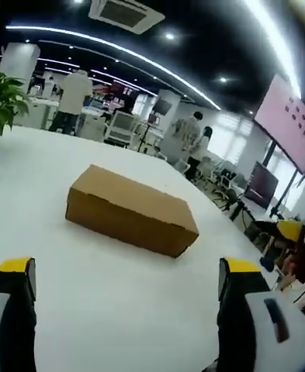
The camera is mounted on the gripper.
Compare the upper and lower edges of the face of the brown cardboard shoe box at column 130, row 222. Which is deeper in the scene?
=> Lower
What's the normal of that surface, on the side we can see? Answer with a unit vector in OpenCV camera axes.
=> (0.03, 0.44, -0.90)
